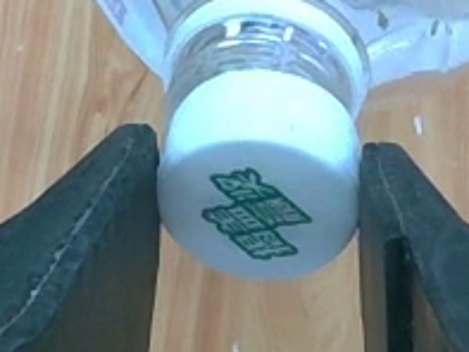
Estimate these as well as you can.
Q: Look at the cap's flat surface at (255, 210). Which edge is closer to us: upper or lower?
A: the upper edge
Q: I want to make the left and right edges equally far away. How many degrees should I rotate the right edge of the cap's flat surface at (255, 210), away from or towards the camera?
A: turn it 5° away from the camera
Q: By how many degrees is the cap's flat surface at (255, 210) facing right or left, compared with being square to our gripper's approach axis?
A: 1° left
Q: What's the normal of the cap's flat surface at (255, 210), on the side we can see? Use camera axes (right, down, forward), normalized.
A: x=-0.08, y=0.64, z=-0.77
